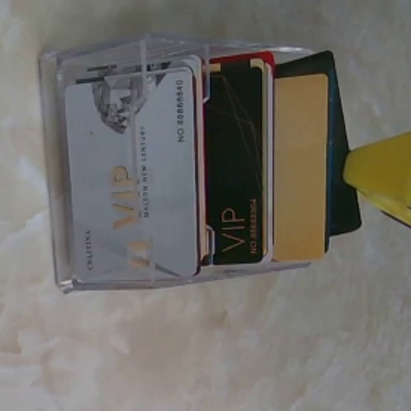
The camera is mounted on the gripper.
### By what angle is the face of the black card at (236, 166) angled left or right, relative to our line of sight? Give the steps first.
Normal (right, down, forward): x=0.23, y=0.03, z=-0.97
Result: 16° right

